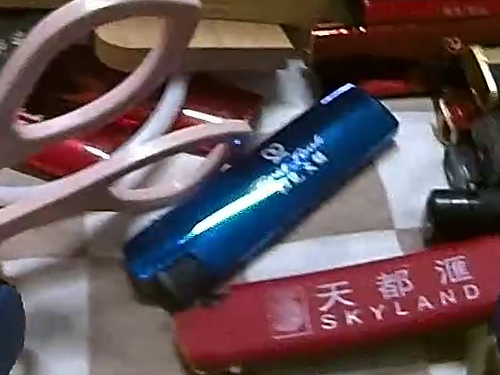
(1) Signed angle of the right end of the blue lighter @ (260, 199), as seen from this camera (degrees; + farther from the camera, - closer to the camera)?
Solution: 21
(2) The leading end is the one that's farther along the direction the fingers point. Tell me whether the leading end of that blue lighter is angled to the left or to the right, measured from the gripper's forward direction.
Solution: right
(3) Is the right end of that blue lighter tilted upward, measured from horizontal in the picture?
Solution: yes
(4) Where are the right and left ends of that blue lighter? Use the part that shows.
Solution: (381, 99) and (138, 296)
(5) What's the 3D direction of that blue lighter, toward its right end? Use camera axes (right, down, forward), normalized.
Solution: [0.74, -0.59, 0.33]
